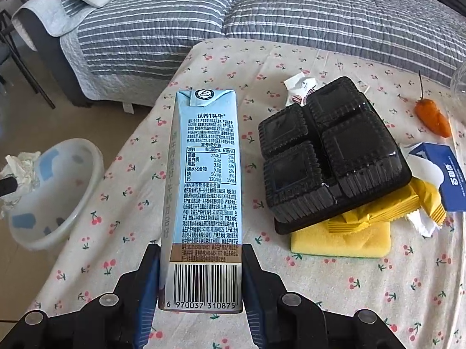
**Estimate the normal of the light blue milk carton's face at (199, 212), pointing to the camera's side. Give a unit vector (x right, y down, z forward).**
[0.09, -0.41, -0.91]

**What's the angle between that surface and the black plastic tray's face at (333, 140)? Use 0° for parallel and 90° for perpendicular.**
44°.

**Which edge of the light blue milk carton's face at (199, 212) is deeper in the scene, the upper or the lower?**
The upper edge.

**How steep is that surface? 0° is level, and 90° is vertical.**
16°.

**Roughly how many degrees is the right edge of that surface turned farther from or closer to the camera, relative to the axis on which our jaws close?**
2° closer to the camera.

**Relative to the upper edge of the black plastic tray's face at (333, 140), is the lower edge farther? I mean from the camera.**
No.

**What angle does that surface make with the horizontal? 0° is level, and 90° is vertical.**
30°.

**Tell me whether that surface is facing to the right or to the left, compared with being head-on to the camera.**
To the left.

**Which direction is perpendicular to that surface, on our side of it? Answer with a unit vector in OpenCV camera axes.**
[-0.57, -0.57, -0.59]

